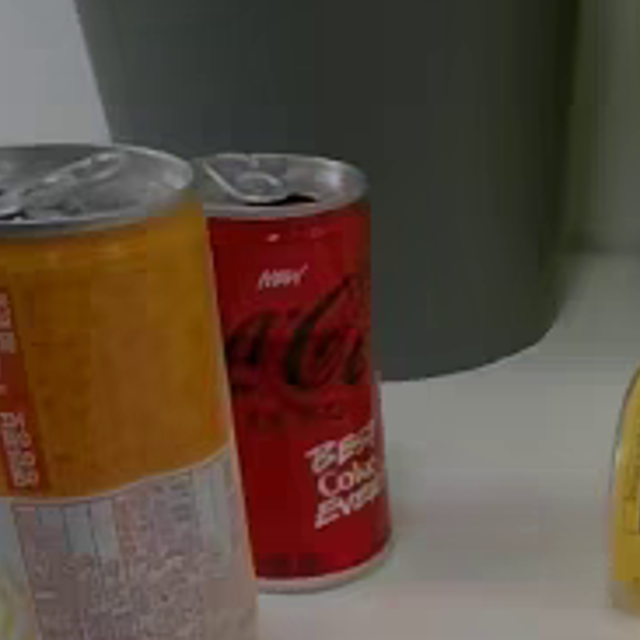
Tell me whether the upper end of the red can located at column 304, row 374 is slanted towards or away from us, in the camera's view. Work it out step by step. Ends: upper column 276, row 154; lower column 331, row 581
Axis, lower to upper (right, down, forward): (-0.08, -0.94, -0.33)
Result: Towards.
